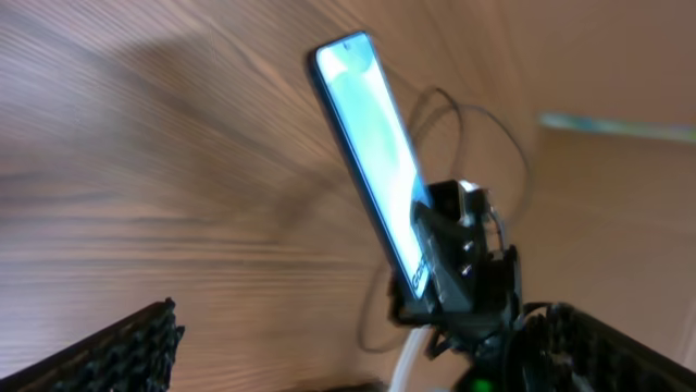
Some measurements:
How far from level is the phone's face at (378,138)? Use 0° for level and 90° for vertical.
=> 17 degrees
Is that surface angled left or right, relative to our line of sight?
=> Right
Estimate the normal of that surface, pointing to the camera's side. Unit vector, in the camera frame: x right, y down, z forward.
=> x=0.78, y=-0.05, z=-0.63
